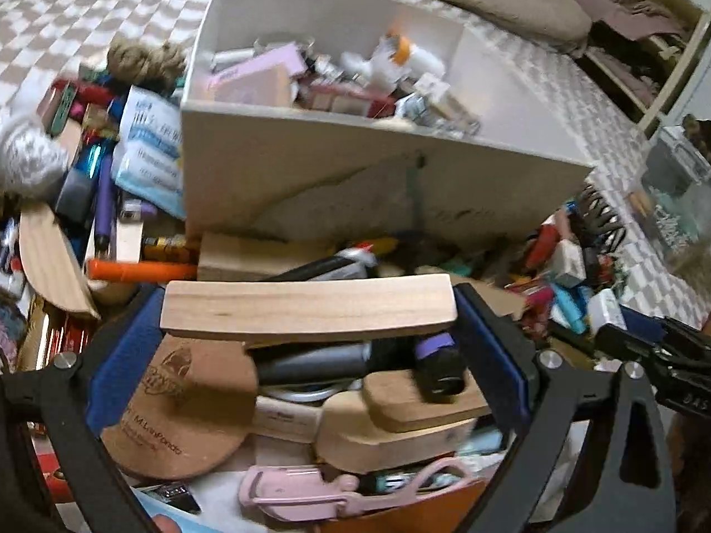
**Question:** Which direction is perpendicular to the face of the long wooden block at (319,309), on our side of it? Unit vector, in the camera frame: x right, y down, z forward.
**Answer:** (0.07, -0.47, -0.88)

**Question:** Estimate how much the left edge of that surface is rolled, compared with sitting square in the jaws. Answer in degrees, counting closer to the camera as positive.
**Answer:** -4

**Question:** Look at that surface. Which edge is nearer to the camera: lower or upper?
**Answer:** lower

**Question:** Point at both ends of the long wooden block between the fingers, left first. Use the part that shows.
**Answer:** (160,306) and (455,303)

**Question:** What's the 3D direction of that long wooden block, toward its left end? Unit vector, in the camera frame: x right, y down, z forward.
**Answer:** (-0.99, 0.03, -0.10)

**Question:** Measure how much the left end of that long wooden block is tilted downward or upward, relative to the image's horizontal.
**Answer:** 0 deg

